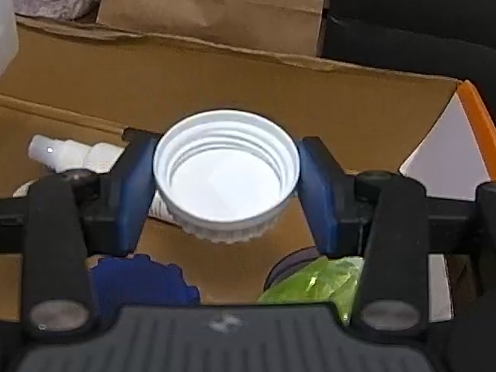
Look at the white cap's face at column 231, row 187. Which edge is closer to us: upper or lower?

Lower.

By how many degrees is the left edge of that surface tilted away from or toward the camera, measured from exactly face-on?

Toward by 4°.

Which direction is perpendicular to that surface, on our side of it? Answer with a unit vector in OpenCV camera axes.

x=0.07, y=-0.68, z=-0.73

